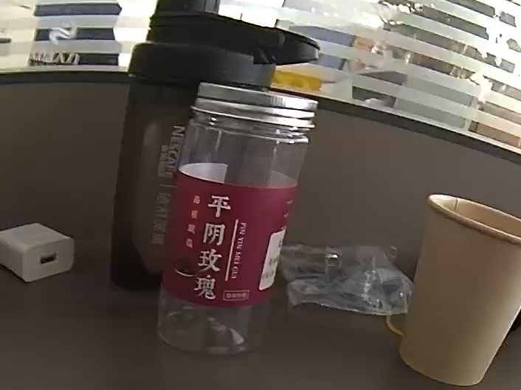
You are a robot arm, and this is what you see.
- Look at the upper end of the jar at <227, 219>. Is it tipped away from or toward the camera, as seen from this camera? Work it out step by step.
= Ends: upper <257, 89>; lower <208, 353>
Axis, lower to upper (right, down, forward): [0.17, -0.98, -0.13]
Result: Toward the camera.
